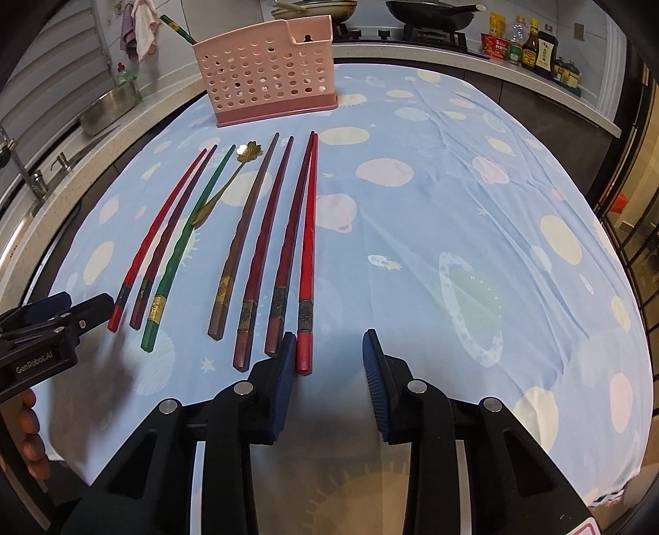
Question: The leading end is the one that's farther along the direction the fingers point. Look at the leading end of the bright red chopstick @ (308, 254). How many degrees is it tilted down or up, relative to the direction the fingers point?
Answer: Up by 42 degrees

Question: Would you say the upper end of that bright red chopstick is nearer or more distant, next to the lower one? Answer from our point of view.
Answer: More distant

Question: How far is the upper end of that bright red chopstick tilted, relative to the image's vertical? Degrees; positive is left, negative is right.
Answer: -3

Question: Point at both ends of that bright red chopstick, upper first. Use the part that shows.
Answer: (316, 133) and (304, 375)

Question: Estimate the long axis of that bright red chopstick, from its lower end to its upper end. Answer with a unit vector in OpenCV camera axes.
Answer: [-0.01, -0.82, 0.57]

